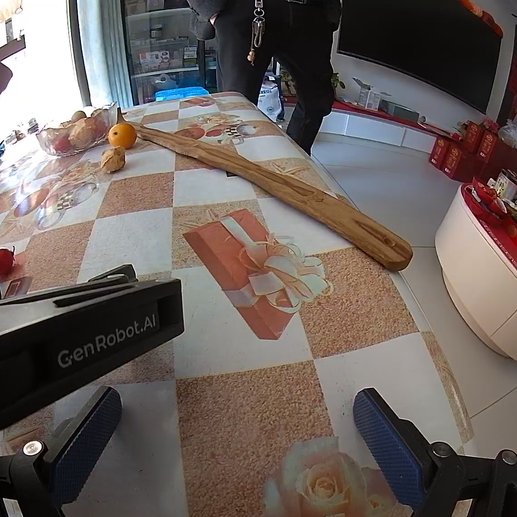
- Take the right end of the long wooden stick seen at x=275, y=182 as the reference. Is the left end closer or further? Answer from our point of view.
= further
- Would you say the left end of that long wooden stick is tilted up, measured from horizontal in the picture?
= yes
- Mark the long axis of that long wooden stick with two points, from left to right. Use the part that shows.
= x=129, y=127 and x=409, y=262
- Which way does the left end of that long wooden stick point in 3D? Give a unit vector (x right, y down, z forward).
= x=-0.70, y=-0.51, z=0.49
